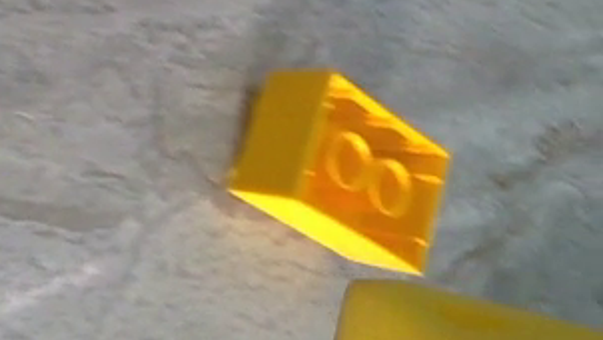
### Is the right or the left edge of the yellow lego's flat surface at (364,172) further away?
the right edge

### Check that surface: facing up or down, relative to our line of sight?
down

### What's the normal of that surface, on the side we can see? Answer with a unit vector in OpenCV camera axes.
(0.72, 0.13, -0.68)

